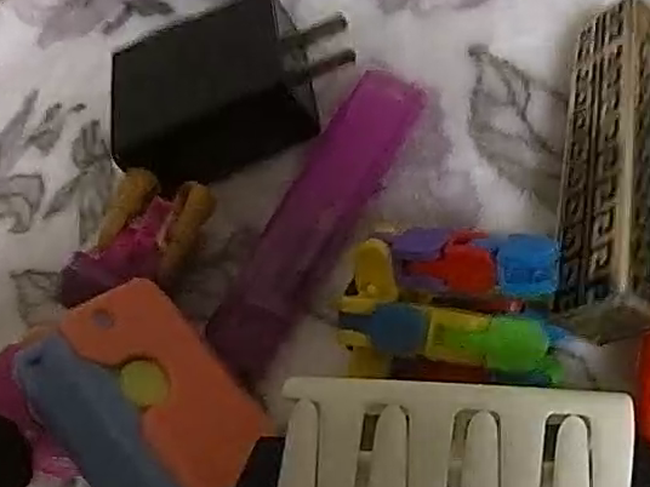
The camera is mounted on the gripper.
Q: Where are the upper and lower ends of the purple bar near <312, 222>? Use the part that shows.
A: <402, 75> and <226, 372>
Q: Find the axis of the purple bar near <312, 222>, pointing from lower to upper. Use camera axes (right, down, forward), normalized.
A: [0.50, -0.86, 0.12]
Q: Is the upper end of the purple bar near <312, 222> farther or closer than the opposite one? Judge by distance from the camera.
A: Farther
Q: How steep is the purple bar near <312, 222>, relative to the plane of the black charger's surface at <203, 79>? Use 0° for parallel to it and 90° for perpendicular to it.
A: 3°
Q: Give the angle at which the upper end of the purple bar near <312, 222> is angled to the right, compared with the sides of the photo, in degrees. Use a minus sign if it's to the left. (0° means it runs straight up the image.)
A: 31
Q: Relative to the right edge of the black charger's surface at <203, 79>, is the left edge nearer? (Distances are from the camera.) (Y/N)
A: N
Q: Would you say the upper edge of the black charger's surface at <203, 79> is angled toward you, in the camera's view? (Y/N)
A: N
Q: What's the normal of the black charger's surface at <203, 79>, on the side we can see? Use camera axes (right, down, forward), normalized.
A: [-0.32, -0.38, -0.87]
